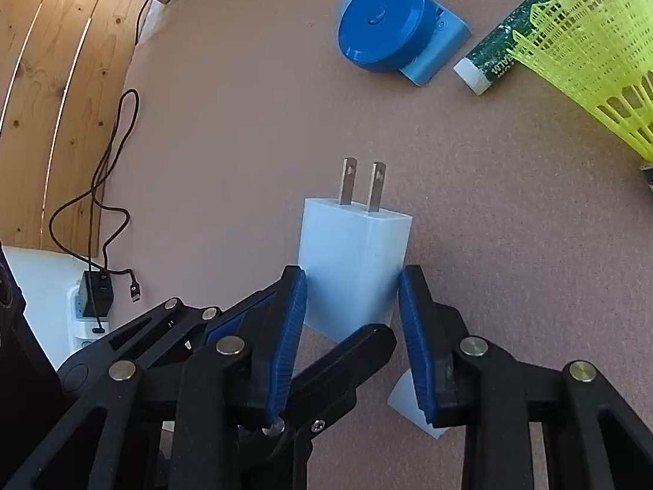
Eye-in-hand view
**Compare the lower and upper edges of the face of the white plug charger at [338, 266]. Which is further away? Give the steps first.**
Normal (right, down, forward): x=-0.65, y=0.08, z=-0.75
Result: Lower

